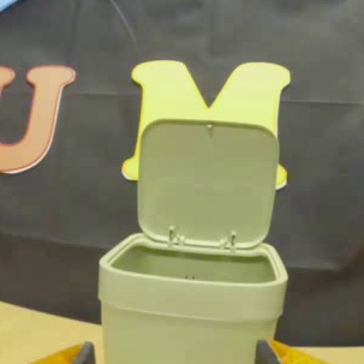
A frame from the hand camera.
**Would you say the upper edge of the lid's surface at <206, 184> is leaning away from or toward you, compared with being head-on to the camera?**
toward

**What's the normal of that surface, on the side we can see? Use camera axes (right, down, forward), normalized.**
x=-0.12, y=0.14, z=-0.98

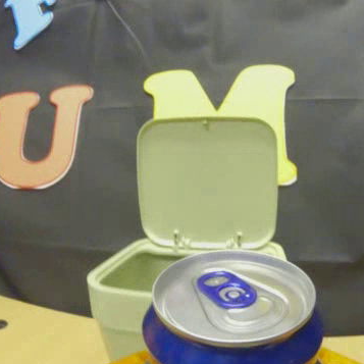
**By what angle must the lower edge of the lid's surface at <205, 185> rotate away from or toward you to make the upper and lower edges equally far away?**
turn it toward me by 8 deg

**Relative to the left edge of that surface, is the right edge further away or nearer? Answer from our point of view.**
nearer

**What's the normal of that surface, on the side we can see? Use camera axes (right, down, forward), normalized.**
x=-0.22, y=0.13, z=-0.97

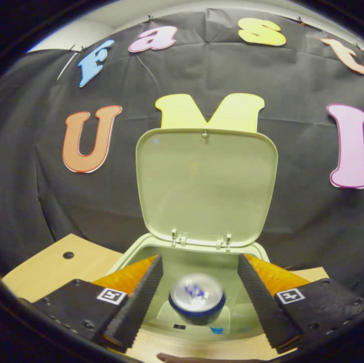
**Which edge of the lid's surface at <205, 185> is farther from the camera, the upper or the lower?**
lower

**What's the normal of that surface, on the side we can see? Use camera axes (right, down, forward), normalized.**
x=-0.22, y=0.29, z=-0.93

